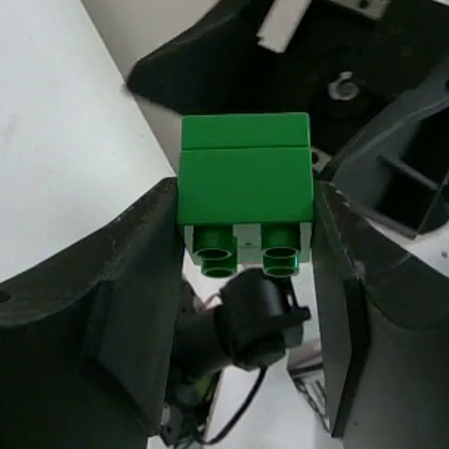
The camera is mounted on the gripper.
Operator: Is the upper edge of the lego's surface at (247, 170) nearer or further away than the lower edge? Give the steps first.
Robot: Normal (right, down, forward): [-0.08, -0.31, -0.95]
Result: further away
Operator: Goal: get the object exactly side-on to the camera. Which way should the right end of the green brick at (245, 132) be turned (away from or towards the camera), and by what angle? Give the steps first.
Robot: Ends: right (308, 130); left (181, 135)
Axis, left to right (right, down, forward): [1.00, -0.04, -0.08]
Result: turn it away from the camera by 2°
